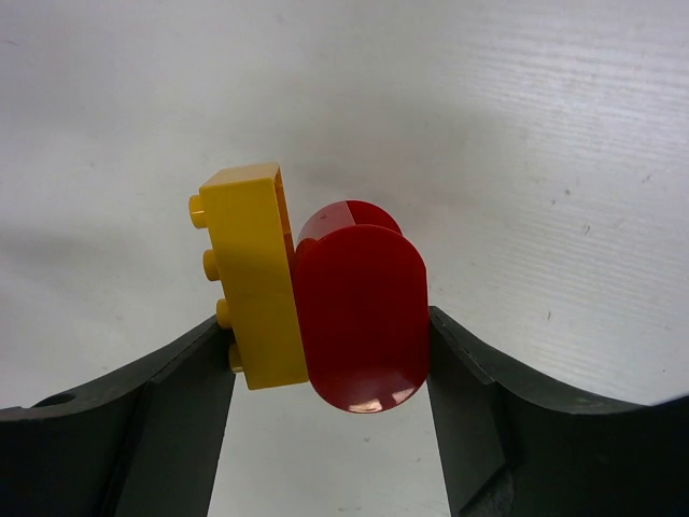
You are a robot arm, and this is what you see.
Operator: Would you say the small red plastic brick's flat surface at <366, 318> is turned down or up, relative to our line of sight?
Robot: down
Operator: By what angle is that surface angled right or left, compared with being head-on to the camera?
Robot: 7° right
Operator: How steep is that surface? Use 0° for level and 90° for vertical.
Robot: 21°
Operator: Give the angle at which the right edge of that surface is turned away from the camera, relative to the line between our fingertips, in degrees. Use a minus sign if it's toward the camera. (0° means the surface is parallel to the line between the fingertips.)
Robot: 4
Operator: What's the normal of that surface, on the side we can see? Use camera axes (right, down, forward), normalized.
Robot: [0.06, 0.28, -0.96]
